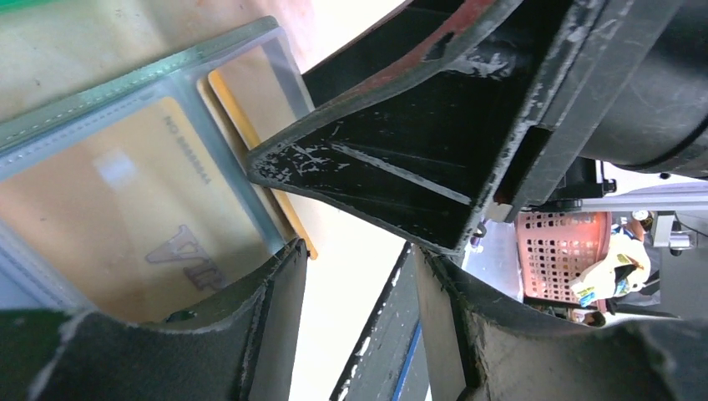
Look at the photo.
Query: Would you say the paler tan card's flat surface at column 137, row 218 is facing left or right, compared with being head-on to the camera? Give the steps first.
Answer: Normal (right, down, forward): x=0.82, y=0.01, z=-0.58
Result: Right
